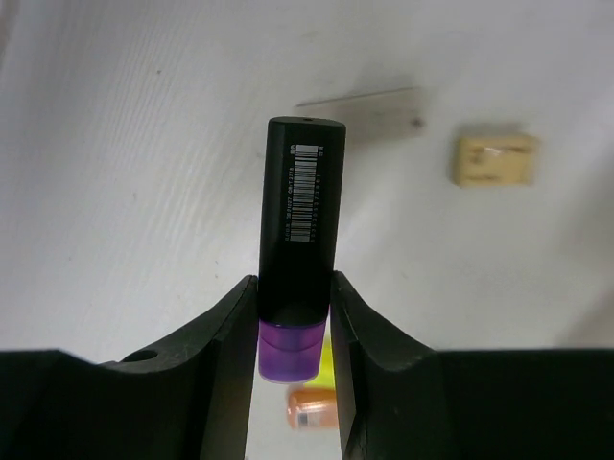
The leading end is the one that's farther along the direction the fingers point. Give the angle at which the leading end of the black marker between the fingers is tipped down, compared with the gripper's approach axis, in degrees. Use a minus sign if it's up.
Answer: -60
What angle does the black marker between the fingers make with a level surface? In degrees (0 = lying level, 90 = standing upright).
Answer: 4°
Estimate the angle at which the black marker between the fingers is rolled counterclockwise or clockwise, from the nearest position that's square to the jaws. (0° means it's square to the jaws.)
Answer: clockwise by 4°
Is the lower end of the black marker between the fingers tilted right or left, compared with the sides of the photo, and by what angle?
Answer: left by 2°
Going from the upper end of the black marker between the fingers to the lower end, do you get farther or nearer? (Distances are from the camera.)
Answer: farther
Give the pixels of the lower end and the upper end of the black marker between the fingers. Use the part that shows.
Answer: (292,382) and (304,118)
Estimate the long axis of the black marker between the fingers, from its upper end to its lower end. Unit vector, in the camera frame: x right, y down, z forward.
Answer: (-0.05, 0.94, 0.34)
